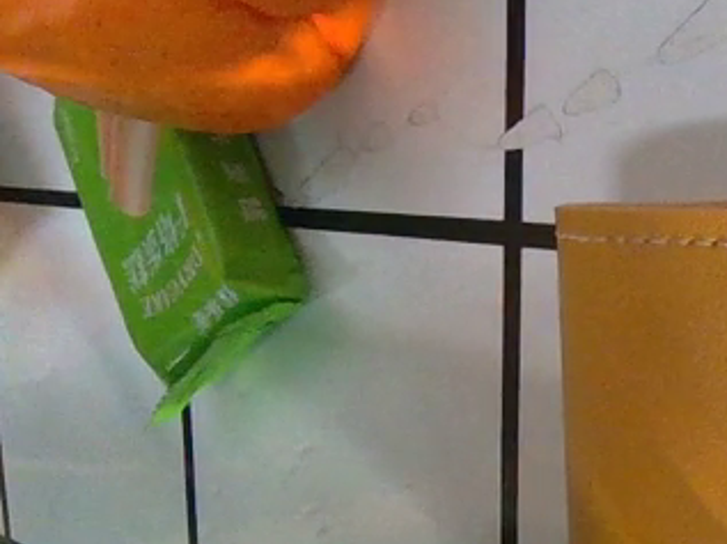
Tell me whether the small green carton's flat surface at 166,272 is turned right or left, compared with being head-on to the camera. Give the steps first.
Normal (right, down, forward): [-0.82, 0.07, -0.57]
Result: Left.
